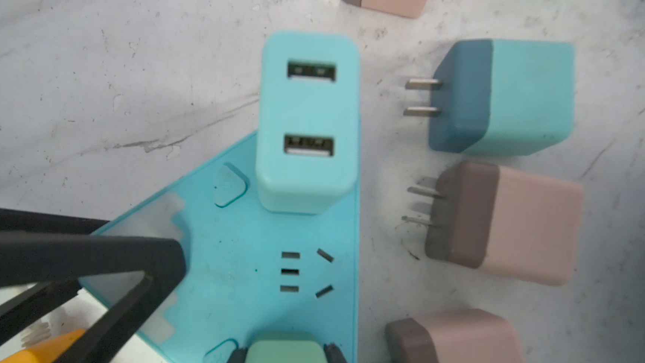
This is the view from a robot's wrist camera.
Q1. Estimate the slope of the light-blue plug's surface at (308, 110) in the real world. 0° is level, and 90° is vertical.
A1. 11°.

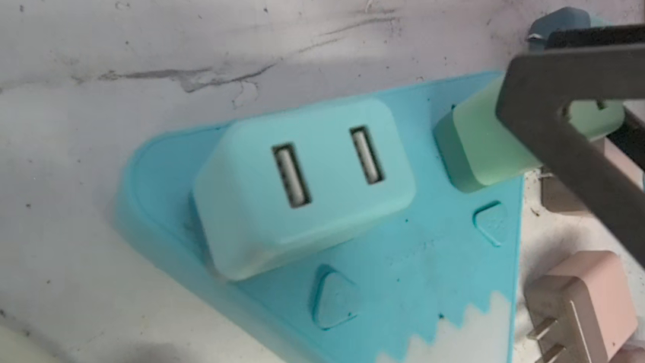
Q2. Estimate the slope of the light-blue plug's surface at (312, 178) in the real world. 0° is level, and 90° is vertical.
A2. 8°.

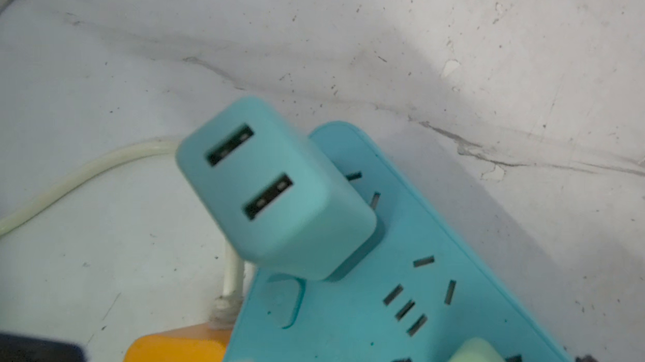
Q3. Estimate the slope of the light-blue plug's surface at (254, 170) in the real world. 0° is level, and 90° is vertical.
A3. 7°.

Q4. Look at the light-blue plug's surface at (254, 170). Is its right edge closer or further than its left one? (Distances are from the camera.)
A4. Closer.

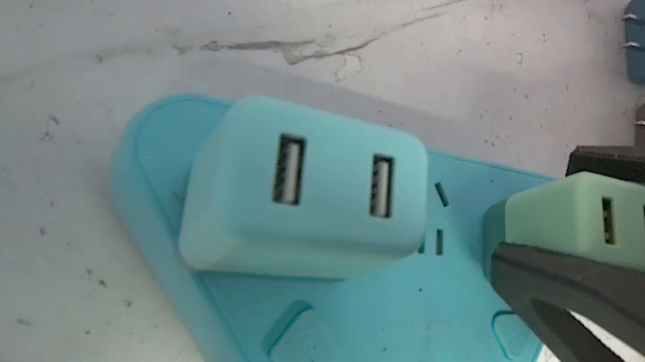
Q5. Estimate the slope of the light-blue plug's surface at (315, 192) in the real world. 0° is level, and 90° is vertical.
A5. 4°.

